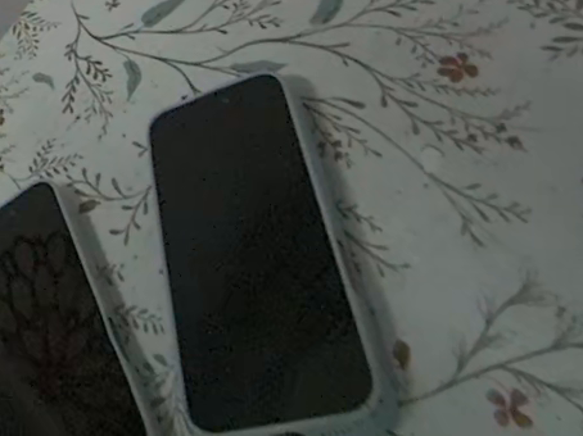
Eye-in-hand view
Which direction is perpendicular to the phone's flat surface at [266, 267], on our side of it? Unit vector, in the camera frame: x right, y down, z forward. (-0.49, -0.54, -0.69)
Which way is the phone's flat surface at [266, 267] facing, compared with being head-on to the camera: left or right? Left.
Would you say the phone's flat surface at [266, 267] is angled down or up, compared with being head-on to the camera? Up.
